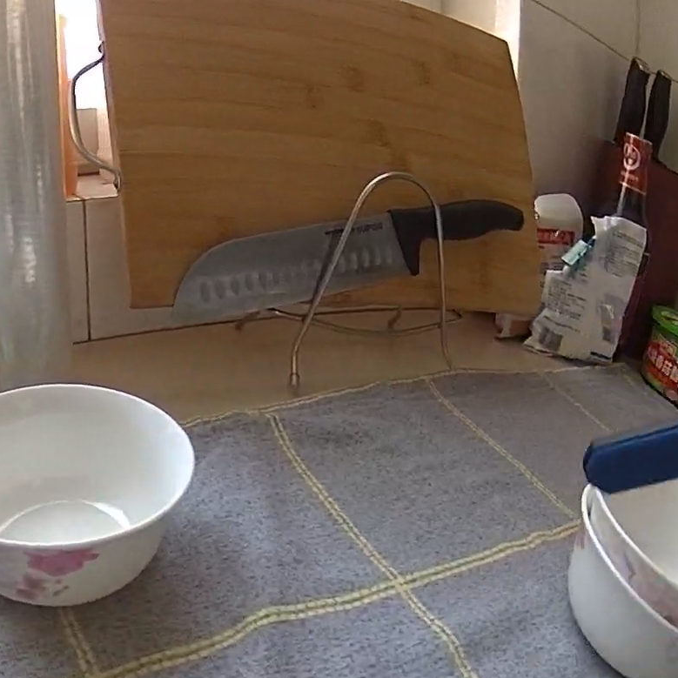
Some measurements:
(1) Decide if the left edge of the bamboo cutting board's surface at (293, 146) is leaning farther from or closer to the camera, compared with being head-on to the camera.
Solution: Closer
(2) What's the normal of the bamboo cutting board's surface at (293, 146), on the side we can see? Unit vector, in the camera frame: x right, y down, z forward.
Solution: [0.54, 0.05, -0.84]
